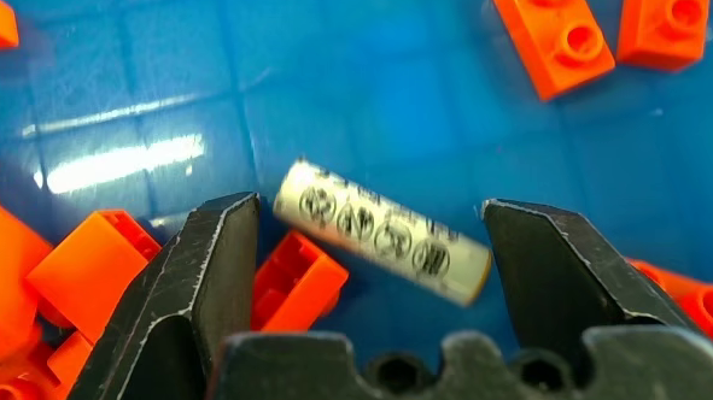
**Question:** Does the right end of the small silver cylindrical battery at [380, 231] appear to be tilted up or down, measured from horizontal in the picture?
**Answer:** down

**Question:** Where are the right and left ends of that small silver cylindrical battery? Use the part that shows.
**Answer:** [483, 282] and [282, 182]

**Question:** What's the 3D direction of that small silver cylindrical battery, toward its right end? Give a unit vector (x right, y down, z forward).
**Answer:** x=0.89, y=0.44, z=-0.07

